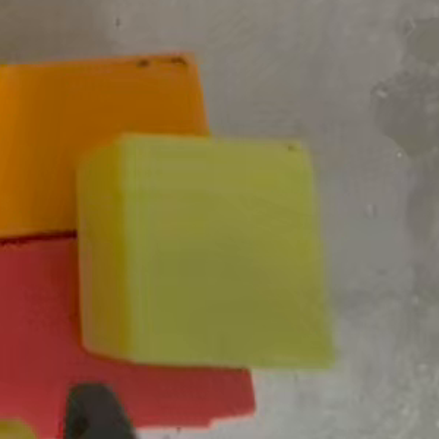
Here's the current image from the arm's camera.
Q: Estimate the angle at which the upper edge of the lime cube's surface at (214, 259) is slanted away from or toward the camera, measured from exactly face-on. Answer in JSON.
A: {"direction": "away", "degrees": 3}
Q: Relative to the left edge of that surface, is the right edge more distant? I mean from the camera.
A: Yes.
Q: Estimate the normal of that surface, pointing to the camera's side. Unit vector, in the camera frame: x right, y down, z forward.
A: (0.35, -0.07, -0.93)
